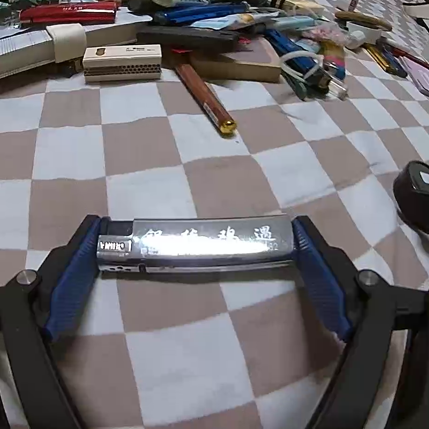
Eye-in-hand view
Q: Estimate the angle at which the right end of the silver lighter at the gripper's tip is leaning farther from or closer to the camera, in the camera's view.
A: farther by 5 degrees
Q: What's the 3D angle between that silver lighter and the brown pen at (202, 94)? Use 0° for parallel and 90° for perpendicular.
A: 69 degrees
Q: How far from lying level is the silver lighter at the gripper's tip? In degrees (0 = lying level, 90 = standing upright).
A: 3 degrees
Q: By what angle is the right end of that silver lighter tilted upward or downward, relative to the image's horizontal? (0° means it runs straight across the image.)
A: up by 3 degrees
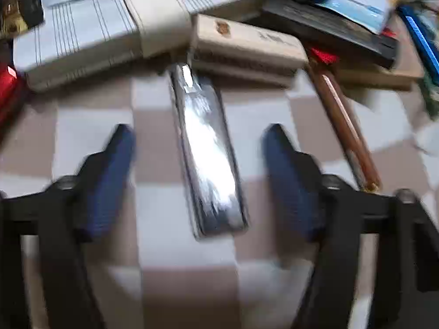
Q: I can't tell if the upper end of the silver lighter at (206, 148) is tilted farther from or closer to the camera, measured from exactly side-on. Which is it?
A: farther
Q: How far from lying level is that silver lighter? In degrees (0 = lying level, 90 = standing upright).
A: 5 degrees
